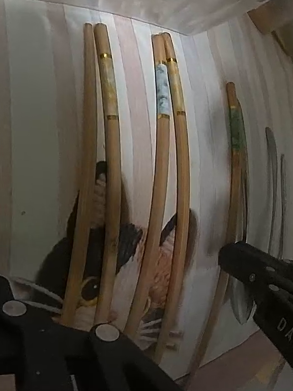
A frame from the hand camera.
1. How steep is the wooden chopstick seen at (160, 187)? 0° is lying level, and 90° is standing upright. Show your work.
Ends: lower (127, 337); upper (157, 34)
Axis, upper to lower (right, down, forward): (-0.12, 0.99, -0.13)
Up: (0.65, -0.01, -0.76)
Result: 1°
